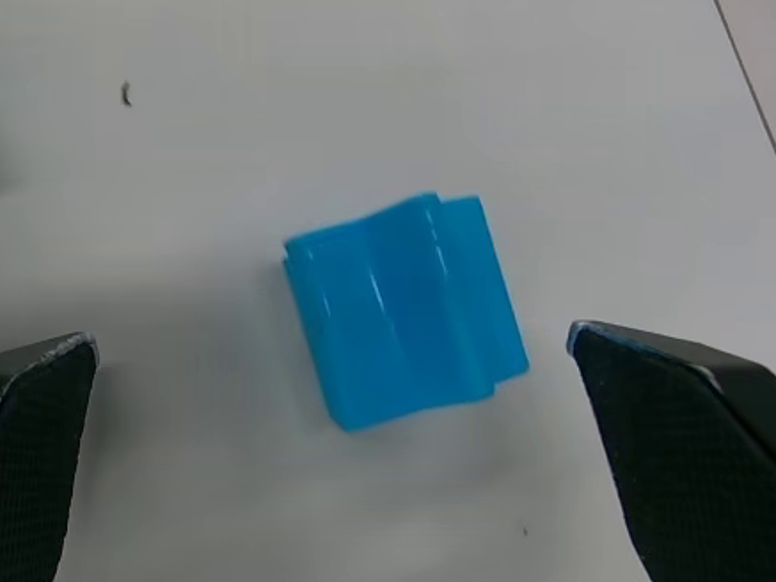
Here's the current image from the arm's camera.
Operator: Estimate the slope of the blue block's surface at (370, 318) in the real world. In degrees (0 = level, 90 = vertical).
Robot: 20 deg
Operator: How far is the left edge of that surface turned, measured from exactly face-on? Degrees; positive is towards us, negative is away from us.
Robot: 7
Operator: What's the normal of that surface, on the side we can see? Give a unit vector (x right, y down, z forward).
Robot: x=0.15, y=-0.06, z=-0.99
